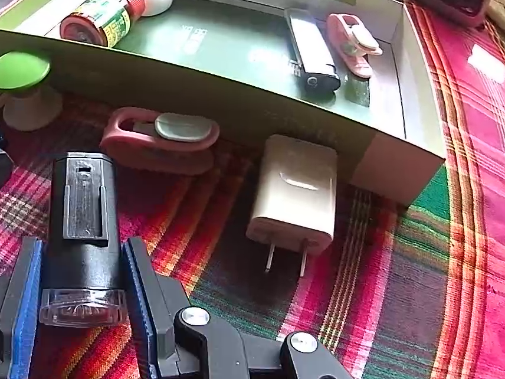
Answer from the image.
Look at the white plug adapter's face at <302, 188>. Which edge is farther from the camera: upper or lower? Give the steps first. Normal (right, down, forward): (0.22, -0.52, -0.82)
Result: The upper edge
